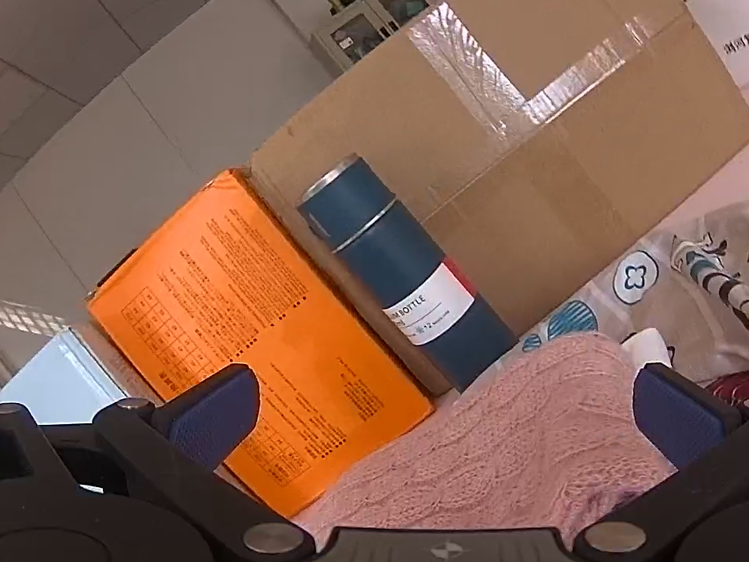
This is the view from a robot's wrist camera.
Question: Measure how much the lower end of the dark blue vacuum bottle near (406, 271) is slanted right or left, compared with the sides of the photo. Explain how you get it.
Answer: Ends: lower (488, 368); upper (326, 173)
Result: right by 40°

